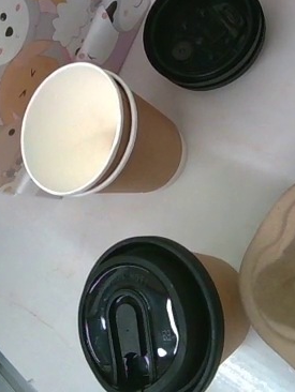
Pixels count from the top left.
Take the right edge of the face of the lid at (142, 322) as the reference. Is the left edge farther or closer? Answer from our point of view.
Farther.
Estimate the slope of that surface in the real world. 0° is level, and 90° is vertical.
1 degree.
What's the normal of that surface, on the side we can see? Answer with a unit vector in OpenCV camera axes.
(-0.54, -0.11, -0.83)
